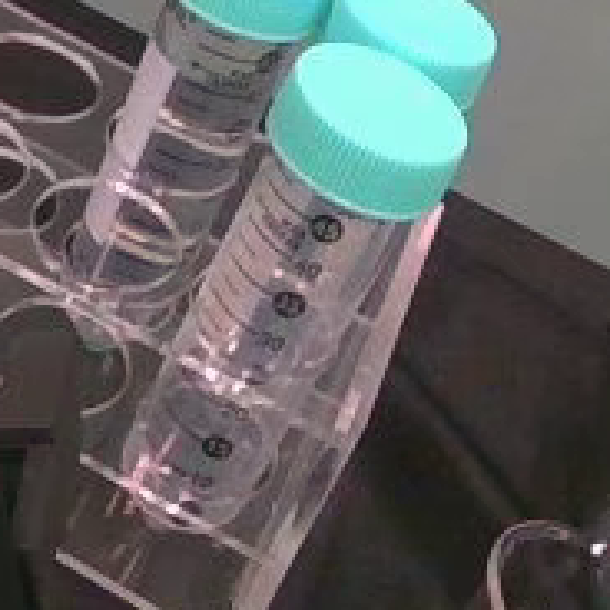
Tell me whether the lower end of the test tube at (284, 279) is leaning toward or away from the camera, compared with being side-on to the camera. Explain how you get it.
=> Ends: lower (165, 520); upper (393, 58)
Axis, upper to lower (right, down, forward): [-0.37, 0.71, 0.59]
Result: away
